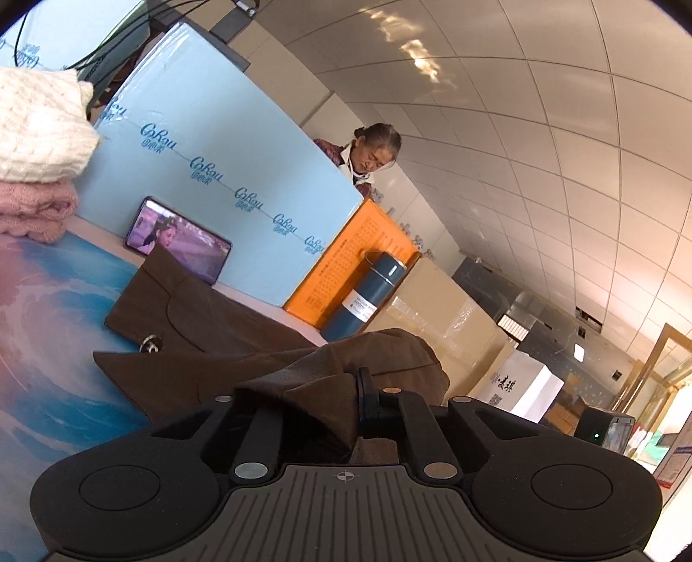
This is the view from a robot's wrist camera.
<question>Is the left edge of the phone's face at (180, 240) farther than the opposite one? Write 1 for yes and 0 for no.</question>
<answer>0</answer>
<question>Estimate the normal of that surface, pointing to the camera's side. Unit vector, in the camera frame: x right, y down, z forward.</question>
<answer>x=0.75, y=0.23, z=-0.62</answer>
